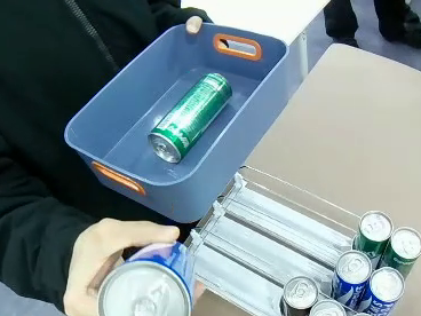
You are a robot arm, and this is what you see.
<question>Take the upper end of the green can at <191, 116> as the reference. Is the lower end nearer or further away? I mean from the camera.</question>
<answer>nearer</answer>
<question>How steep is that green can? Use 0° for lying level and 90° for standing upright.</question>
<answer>2°</answer>
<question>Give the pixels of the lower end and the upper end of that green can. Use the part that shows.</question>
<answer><158, 155> and <226, 79></answer>
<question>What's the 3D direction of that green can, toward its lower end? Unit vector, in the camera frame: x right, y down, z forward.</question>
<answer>[-0.56, 0.69, -0.45]</answer>
